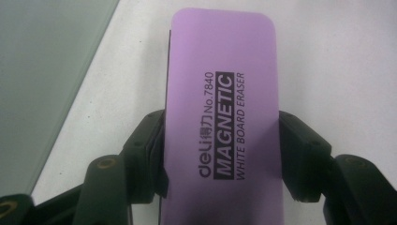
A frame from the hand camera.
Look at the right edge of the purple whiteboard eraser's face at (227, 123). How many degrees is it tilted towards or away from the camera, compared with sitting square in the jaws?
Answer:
5 deg away
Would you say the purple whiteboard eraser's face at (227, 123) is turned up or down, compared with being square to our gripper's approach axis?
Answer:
up
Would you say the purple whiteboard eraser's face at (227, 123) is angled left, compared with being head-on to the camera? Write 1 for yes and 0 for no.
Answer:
0
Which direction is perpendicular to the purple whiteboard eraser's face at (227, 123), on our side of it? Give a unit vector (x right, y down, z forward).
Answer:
x=0.09, y=-0.16, z=-0.98
